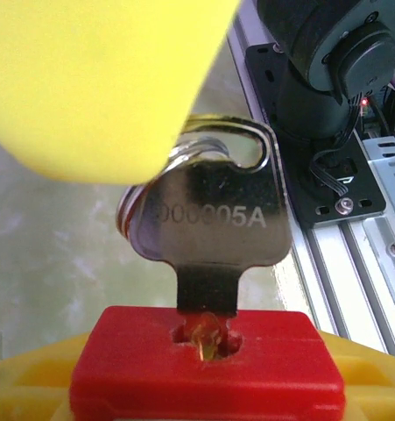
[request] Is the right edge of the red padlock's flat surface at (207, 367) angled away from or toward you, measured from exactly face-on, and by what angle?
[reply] Away from me by 2°.
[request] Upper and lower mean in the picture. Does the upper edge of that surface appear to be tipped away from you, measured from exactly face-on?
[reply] Yes.
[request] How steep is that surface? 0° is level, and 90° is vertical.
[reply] 50°.
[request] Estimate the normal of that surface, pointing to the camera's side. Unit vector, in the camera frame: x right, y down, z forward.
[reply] [0.01, -0.97, -0.24]
